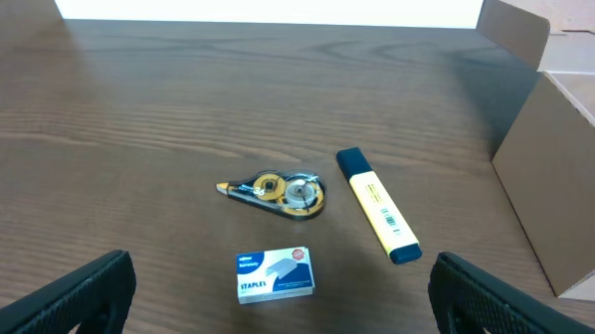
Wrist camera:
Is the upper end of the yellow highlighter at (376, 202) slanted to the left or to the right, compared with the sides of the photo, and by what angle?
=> To the left by 29°.
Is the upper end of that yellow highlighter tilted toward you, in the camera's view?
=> No.
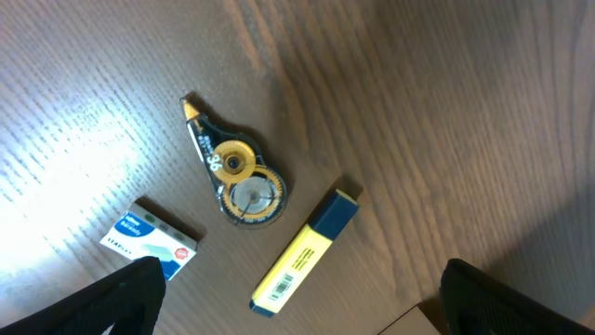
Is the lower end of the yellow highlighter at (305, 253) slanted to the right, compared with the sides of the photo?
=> No.
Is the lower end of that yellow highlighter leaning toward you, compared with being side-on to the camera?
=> No.
